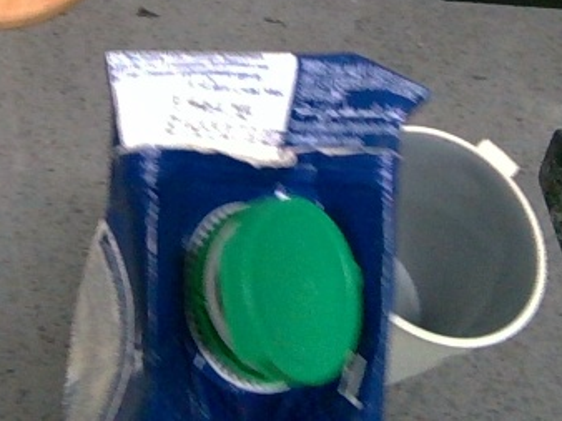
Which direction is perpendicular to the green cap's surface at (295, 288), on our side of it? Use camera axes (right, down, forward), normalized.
(0.60, -0.20, -0.77)
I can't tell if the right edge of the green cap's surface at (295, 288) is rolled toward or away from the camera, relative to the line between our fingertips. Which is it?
Away.
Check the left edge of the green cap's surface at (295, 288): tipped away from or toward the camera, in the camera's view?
Toward.
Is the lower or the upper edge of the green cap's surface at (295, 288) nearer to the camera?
Lower.
